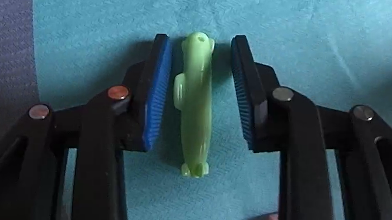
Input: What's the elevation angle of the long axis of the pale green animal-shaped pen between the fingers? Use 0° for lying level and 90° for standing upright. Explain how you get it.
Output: Ends: lower [194, 177]; upper [197, 32]
Axis, upper to lower (right, down, forward): [-0.02, 1.00, 0.03]
Up: [0.02, -0.01, -1.00]
Result: 2°.
